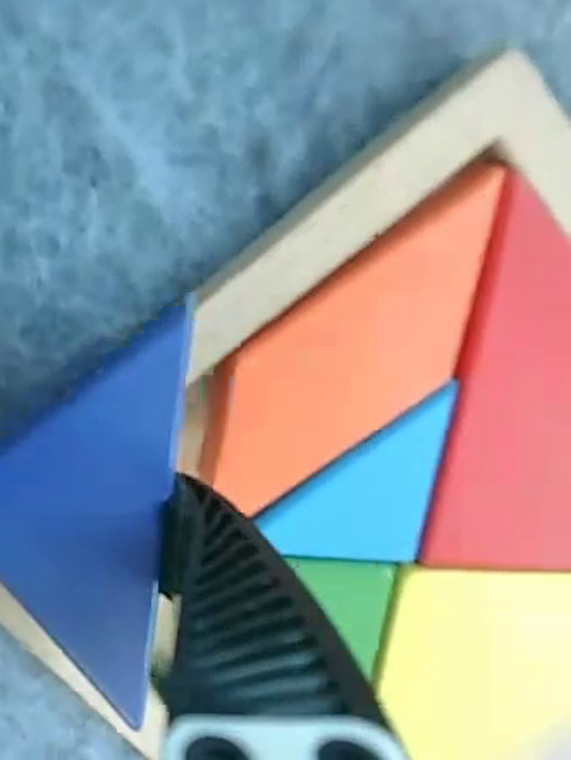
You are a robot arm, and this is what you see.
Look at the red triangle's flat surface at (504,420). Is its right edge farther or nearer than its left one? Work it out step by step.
Normal (right, down, forward): (0.31, 0.31, -0.90)
Result: farther
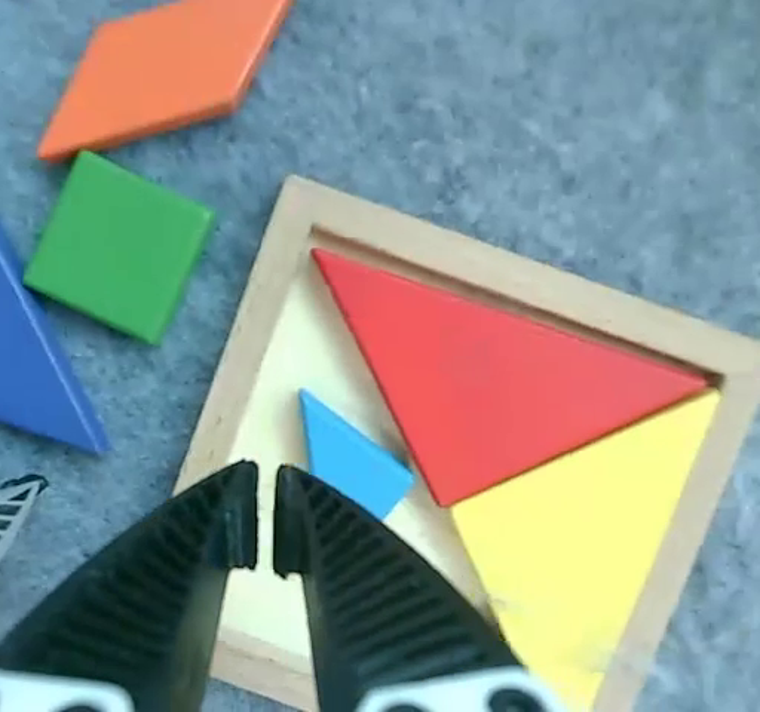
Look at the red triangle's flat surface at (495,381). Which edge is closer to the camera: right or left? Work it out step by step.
Normal (right, down, forward): (0.09, 0.04, -1.00)
Result: left
